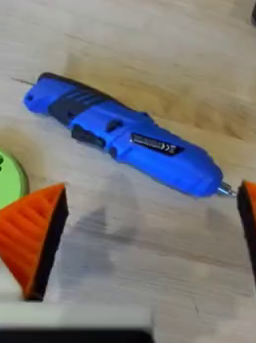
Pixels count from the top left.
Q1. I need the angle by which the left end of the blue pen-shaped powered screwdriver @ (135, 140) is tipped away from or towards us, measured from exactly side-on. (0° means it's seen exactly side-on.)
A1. Away by 8°.

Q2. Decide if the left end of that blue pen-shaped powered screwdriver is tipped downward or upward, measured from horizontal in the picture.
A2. Up.

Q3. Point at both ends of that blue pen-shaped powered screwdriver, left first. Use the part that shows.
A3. (32, 81) and (234, 196)

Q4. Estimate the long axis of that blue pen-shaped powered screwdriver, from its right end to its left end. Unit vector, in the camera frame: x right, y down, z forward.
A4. x=-0.86, y=-0.50, z=0.10

